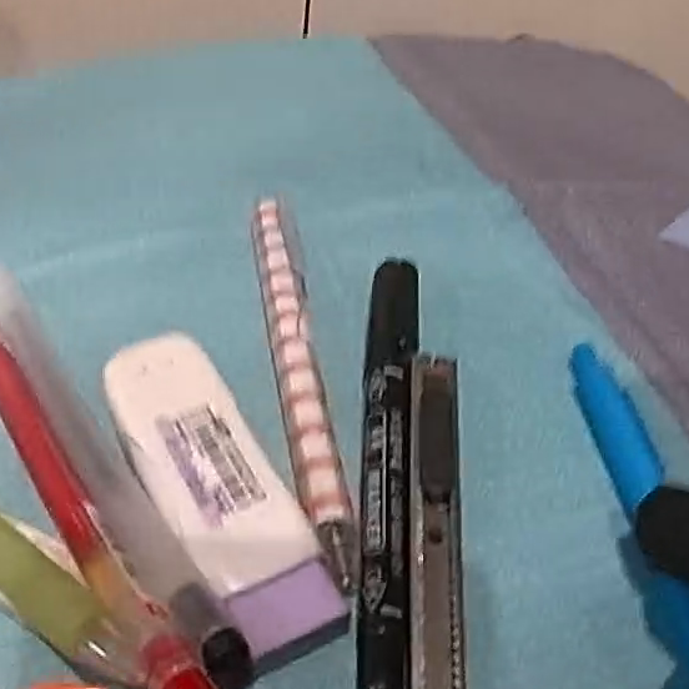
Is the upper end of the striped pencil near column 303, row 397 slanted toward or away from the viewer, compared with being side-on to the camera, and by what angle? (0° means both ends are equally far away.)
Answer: Away from the viewer by 48 deg.
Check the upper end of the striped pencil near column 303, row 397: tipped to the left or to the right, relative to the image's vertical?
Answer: To the left.
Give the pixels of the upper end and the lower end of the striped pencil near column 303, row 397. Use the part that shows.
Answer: column 265, row 198 and column 347, row 595
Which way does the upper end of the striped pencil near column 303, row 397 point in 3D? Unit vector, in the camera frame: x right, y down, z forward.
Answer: [-0.18, -0.66, 0.73]
